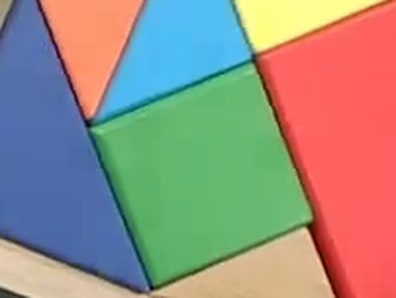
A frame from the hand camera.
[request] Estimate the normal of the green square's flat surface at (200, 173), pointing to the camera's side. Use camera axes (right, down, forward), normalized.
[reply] [0.41, 0.05, -0.91]
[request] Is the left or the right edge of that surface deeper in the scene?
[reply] The right edge
